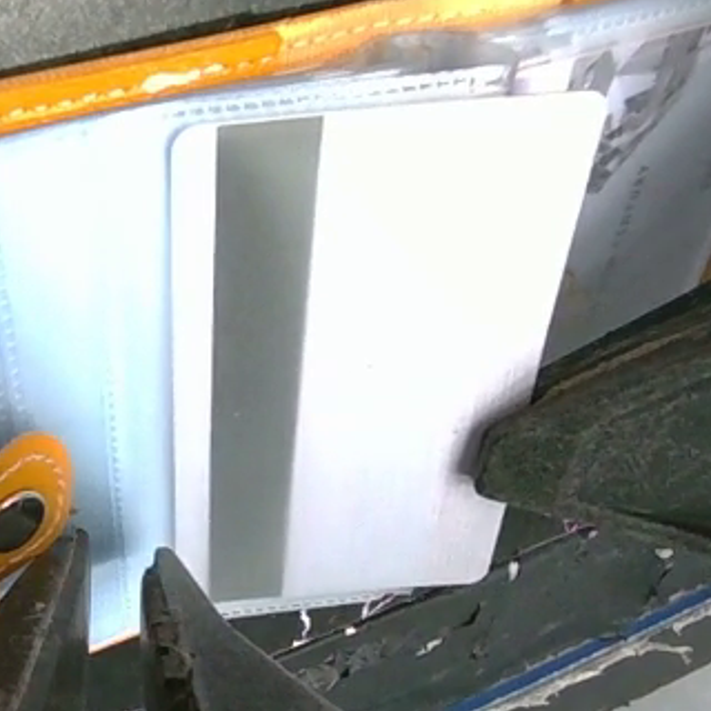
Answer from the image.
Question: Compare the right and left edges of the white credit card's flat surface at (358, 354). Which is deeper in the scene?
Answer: right

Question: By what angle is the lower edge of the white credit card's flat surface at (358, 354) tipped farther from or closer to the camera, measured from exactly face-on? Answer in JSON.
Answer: {"direction": "farther", "degrees": 36}

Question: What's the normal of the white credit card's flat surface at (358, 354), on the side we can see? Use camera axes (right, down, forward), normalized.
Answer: x=0.30, y=0.57, z=-0.77

